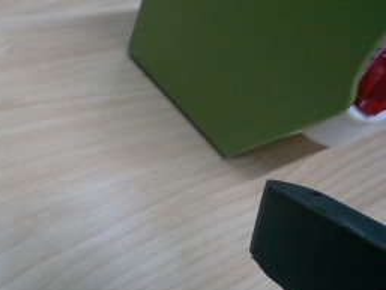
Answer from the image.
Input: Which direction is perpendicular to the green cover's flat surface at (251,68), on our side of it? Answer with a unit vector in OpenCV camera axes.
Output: x=-0.70, y=0.23, z=-0.68
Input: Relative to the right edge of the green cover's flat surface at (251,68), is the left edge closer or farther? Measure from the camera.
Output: Farther.
